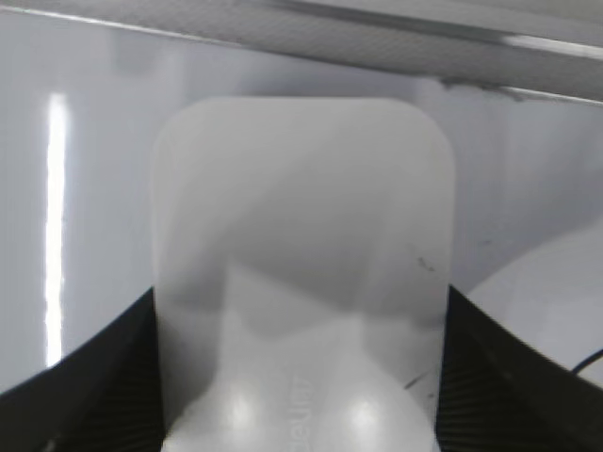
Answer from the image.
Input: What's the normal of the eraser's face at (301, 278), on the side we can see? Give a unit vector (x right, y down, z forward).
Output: [0.00, 0.20, -0.98]
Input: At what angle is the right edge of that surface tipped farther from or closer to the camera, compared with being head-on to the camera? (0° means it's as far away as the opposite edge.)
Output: 0°
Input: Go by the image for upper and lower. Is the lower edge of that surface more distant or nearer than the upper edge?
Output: More distant
